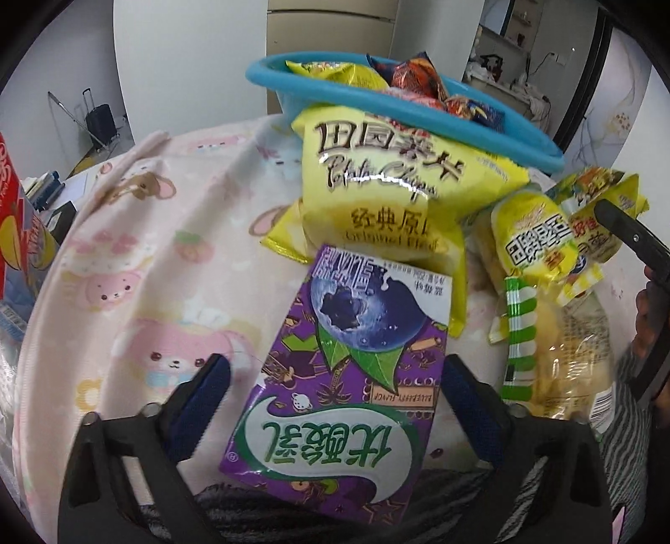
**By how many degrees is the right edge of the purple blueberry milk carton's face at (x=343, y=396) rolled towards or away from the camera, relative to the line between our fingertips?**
away by 2°

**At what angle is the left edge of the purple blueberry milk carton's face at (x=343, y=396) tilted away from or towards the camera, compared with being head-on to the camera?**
towards by 5°

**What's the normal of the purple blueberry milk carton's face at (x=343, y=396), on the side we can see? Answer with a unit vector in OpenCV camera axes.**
[0.05, -0.57, -0.82]

